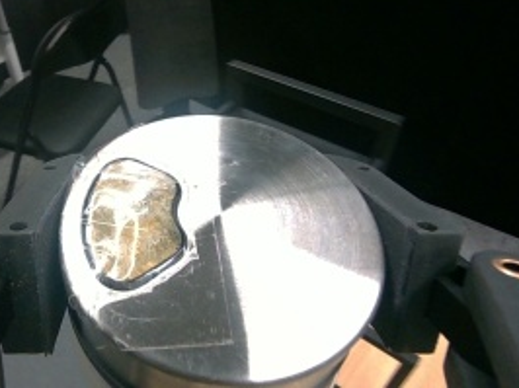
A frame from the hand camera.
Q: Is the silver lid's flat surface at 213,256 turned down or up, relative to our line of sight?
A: Up.
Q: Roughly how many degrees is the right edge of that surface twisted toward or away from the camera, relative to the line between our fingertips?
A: Away by 1 degree.
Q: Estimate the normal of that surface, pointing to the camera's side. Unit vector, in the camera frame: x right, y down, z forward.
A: (0.18, -0.58, -0.79)
